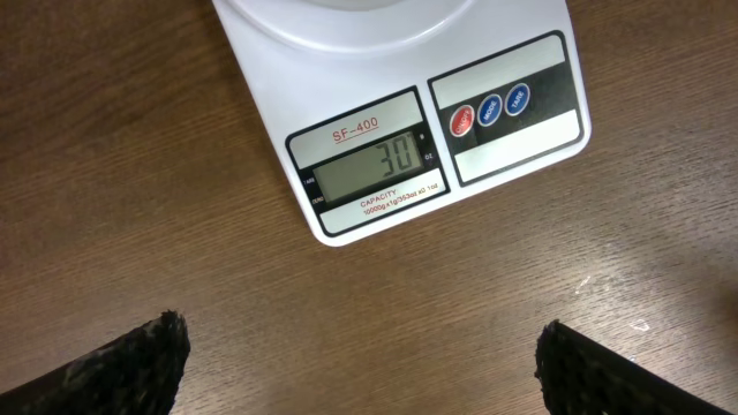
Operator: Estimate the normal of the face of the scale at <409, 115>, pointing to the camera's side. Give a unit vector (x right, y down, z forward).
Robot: [0.07, 0.24, -0.97]
